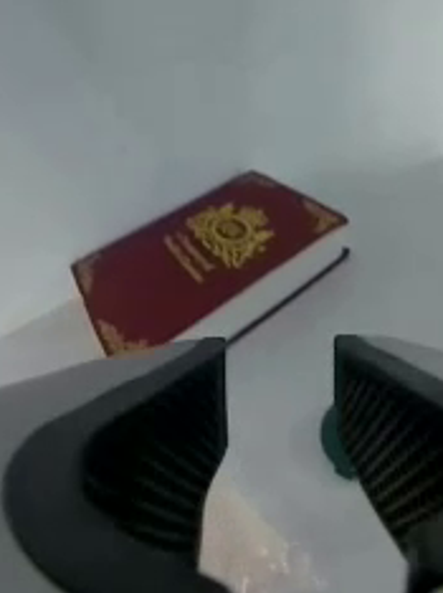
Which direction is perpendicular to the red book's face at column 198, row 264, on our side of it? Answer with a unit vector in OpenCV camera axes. (-0.26, -0.64, -0.72)
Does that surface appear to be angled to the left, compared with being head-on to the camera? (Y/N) Y
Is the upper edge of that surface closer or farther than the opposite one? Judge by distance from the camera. Farther
